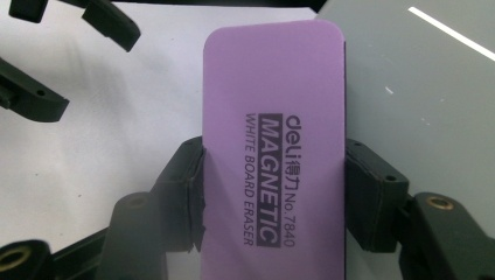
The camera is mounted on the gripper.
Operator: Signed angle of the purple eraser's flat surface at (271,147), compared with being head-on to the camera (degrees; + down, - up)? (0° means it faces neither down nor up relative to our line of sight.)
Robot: -1
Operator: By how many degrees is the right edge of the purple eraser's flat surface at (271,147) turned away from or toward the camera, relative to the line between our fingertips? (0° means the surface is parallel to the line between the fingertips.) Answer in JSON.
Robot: {"direction": "toward", "degrees": 11}
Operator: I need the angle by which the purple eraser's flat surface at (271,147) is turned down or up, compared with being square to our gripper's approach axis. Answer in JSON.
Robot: {"direction": "up", "degrees": 20}
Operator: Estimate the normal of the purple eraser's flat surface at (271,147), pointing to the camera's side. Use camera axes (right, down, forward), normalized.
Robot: (-0.18, -0.04, -0.98)
